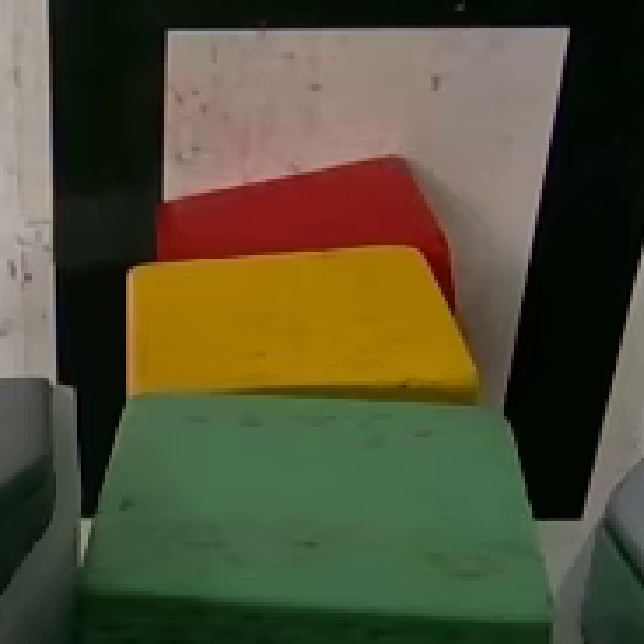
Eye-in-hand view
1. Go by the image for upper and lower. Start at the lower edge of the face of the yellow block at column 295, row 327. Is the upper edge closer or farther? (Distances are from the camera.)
farther
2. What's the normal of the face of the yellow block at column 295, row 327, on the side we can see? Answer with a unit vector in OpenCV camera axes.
[-0.02, -0.86, -0.51]
